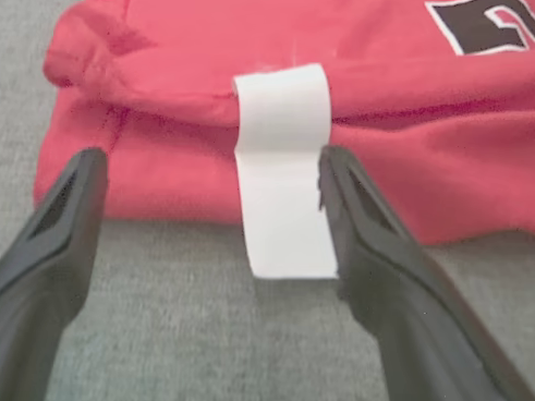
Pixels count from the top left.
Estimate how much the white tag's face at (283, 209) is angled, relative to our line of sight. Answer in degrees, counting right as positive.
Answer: 13
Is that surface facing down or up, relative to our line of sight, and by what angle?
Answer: up by 23°
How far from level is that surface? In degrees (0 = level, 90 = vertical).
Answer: 14°
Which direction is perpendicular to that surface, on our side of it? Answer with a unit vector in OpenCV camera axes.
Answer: [0.17, -0.39, -0.90]
